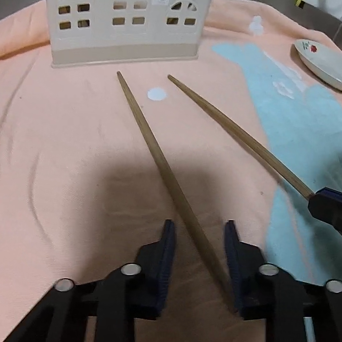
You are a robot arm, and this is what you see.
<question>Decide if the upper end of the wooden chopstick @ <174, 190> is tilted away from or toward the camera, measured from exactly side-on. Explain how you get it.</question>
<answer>Ends: upper <119, 71>; lower <237, 306>
Axis, lower to upper (right, down, forward): (-0.40, -0.78, 0.49)
Result: Away</answer>
